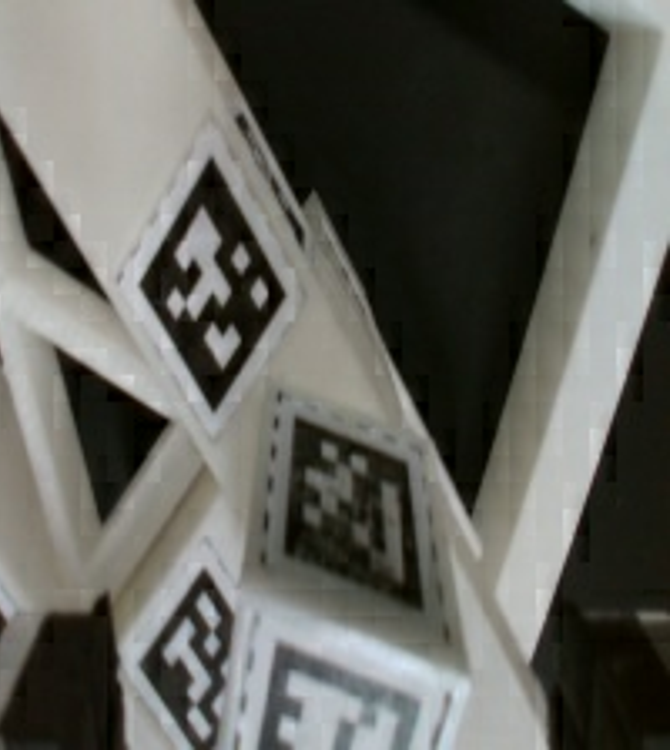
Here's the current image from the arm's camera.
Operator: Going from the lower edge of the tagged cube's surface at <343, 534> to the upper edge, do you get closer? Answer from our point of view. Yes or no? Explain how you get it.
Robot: Normal (right, down, forward): [0.22, -0.84, -0.49]
Result: no
